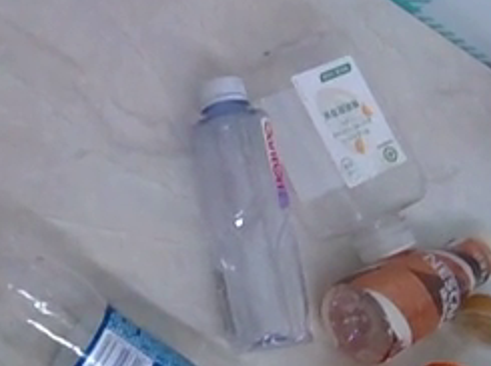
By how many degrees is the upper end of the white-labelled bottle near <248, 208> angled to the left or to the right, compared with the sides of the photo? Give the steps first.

Ends: upper <225, 77>; lower <273, 347>
Result: 10° left.

